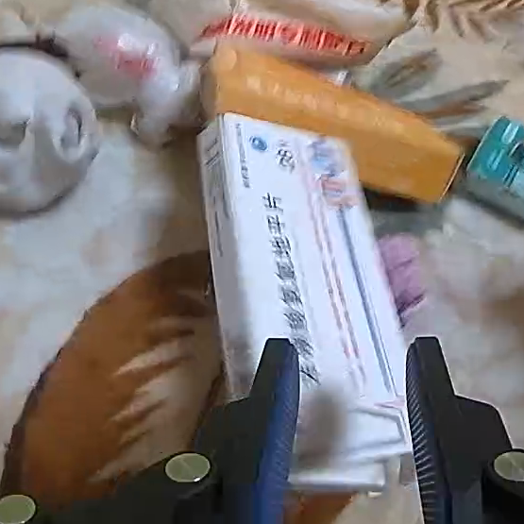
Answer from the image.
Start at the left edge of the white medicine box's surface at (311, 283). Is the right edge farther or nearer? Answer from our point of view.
Farther.

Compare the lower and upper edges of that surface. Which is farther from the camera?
Upper.

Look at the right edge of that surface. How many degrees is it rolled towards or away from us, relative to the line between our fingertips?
33 degrees away.

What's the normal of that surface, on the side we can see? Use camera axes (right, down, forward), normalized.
(0.44, -0.42, -0.80)

